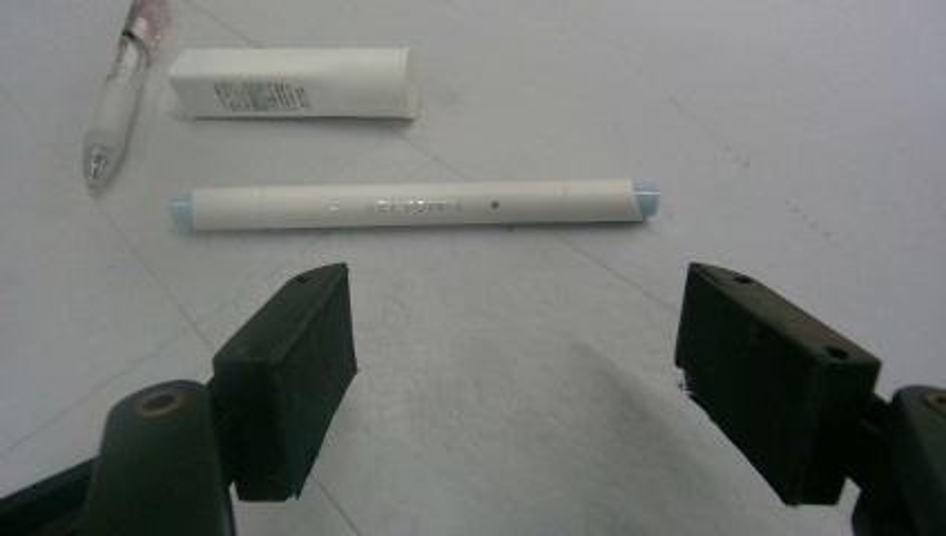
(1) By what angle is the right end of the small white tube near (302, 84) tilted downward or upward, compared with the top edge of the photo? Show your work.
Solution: Ends: right (417, 86); left (170, 83)
Result: 1° downward
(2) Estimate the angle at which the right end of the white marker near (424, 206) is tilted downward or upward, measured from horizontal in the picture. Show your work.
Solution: Ends: right (656, 202); left (170, 210)
Result: 1° upward
